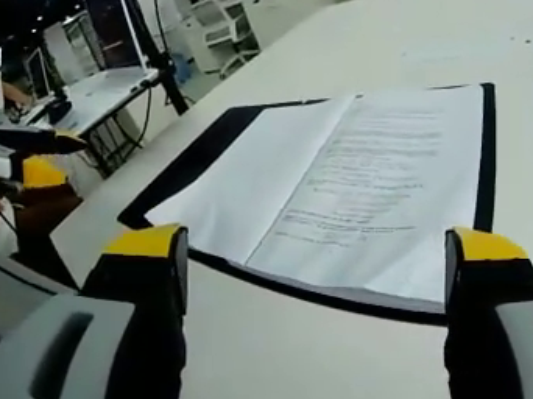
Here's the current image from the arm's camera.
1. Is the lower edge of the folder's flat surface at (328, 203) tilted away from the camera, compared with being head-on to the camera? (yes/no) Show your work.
Normal (right, down, forward): (-0.41, -0.71, -0.57)
Result: no
